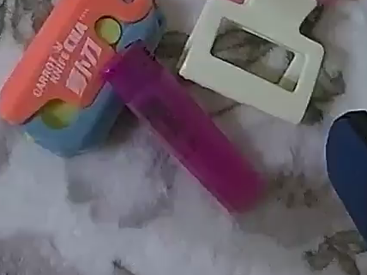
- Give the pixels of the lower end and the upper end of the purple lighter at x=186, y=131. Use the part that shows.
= x=253, y=206 and x=121, y=56
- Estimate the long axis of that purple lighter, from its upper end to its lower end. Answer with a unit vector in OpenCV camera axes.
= [0.61, 0.71, 0.35]
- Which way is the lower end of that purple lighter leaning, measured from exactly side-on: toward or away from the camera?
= away from the camera
